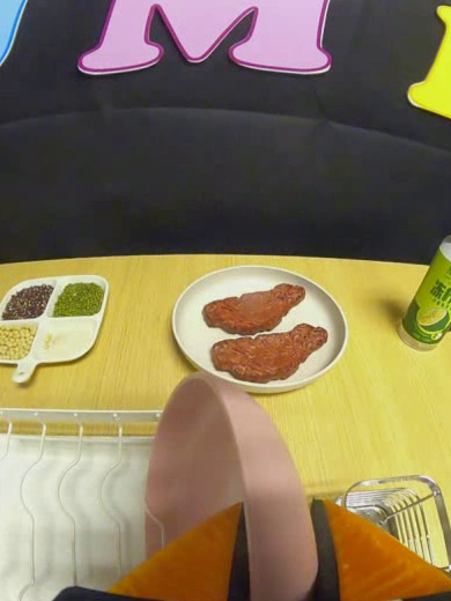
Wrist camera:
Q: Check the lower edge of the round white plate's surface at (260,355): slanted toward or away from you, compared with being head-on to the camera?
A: toward
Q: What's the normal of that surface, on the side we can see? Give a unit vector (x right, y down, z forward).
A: (-0.01, -0.73, -0.68)
